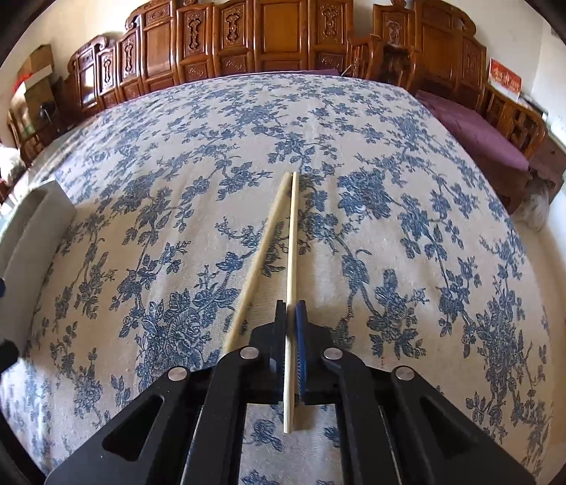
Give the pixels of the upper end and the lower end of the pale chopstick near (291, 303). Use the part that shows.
(294, 172) and (288, 433)
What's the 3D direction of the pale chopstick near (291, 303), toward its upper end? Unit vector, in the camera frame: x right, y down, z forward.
x=0.04, y=-0.79, z=0.62
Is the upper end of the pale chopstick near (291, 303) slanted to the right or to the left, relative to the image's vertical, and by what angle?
To the right by 1°.
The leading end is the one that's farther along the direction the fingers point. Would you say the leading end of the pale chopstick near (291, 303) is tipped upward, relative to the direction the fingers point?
Yes.
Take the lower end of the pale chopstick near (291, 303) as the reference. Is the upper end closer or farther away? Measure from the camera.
Farther away.
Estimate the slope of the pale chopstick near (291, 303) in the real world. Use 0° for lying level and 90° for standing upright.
2°.
